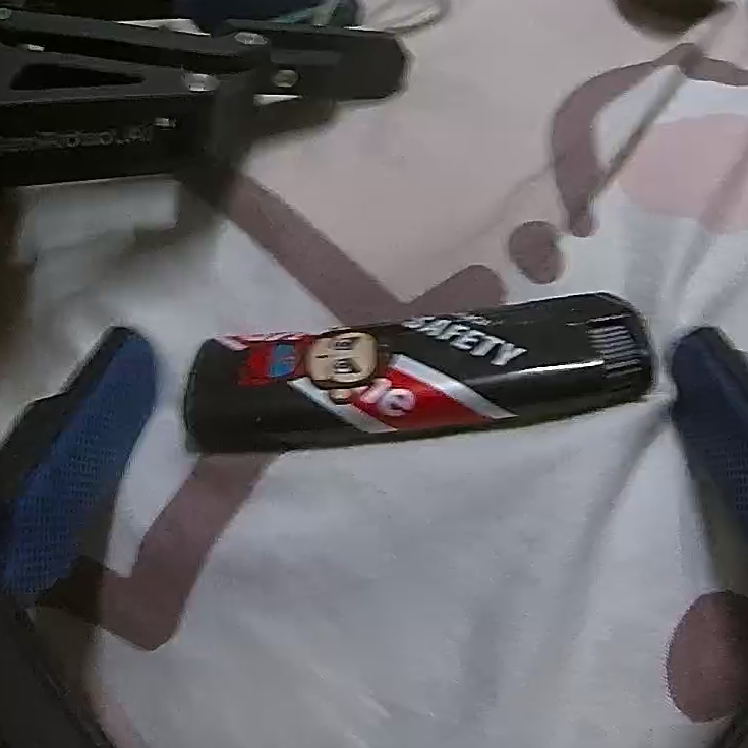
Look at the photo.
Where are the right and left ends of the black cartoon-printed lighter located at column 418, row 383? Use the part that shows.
column 652, row 336 and column 180, row 407

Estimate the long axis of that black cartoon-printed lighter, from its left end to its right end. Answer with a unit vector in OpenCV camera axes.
[0.98, -0.14, -0.12]

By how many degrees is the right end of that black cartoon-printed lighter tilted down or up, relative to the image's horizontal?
up by 8°

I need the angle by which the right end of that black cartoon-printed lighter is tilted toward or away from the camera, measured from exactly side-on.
toward by 4°

